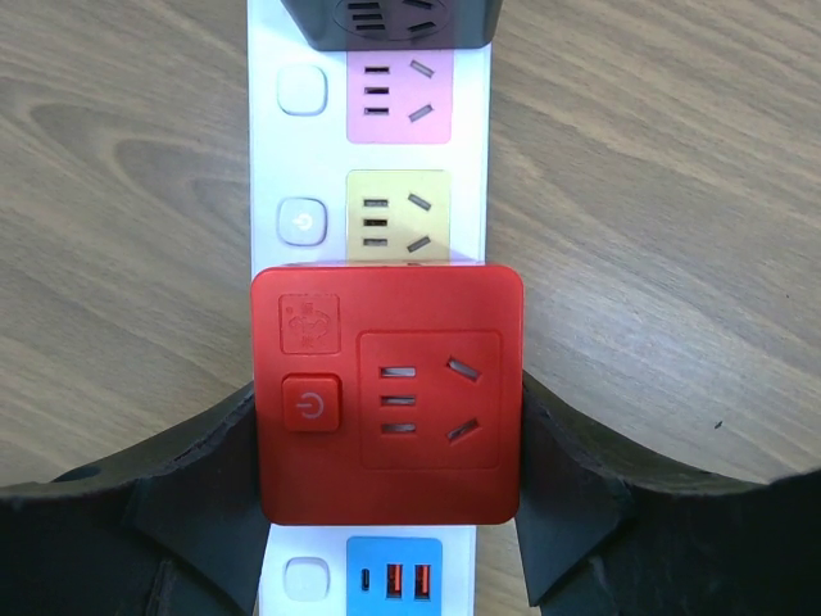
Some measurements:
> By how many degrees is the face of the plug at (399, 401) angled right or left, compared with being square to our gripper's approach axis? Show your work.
Normal (right, down, forward): (-0.02, 0.11, -0.99)
Fingers: (0.00, -0.76, 0.65)
Result: 1 deg left
